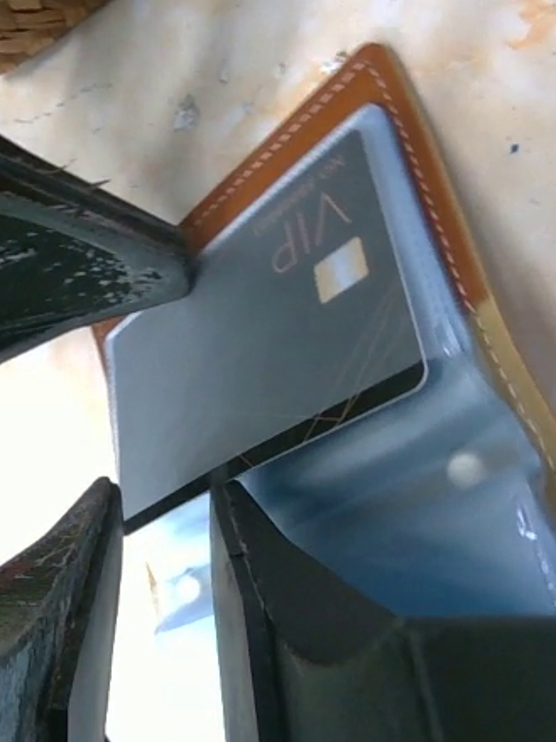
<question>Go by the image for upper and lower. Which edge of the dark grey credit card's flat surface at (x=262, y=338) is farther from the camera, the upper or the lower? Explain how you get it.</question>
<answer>Normal (right, down, forward): (-0.68, -0.23, -0.70)
Result: The upper edge.</answer>
